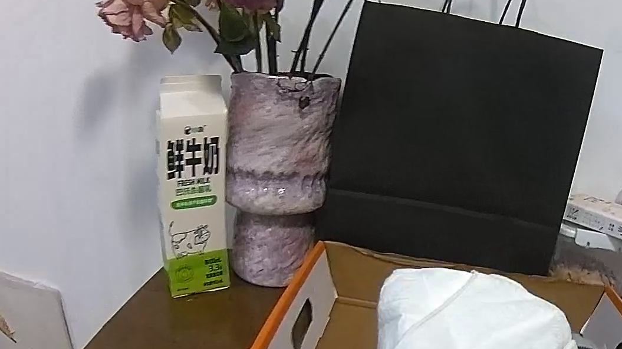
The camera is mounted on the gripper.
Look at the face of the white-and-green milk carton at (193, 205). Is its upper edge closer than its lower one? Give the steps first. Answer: Normal (right, down, forward): [0.40, 0.24, -0.88]
Result: yes
